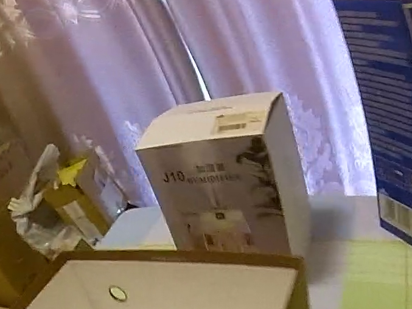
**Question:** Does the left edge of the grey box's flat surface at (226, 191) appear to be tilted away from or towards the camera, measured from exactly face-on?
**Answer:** Away from the camera

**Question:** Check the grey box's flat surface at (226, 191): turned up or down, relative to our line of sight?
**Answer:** Down

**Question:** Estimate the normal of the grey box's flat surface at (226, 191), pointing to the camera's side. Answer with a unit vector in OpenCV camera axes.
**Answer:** (-0.30, 0.42, -0.86)

